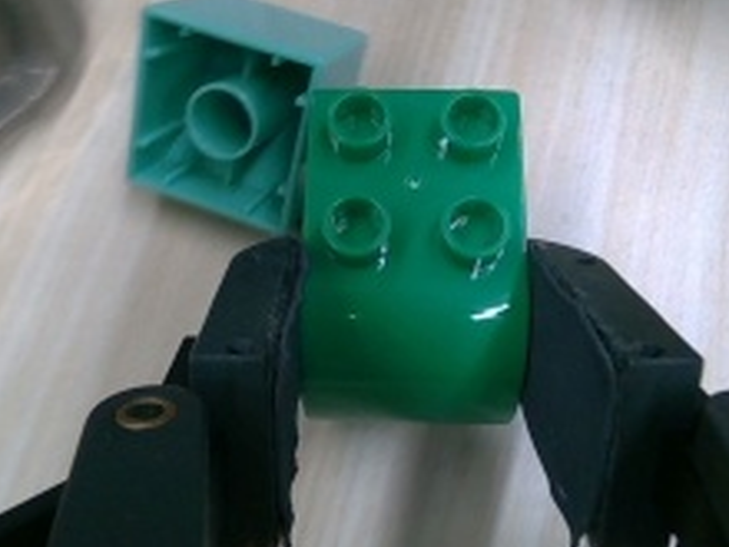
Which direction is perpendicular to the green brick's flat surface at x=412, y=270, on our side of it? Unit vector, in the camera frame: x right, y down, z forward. [0.05, -0.08, -1.00]
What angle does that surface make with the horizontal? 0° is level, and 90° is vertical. 14°.
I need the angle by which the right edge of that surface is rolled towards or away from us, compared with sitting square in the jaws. Away from us by 2°.
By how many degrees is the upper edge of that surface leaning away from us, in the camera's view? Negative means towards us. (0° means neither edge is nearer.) 5
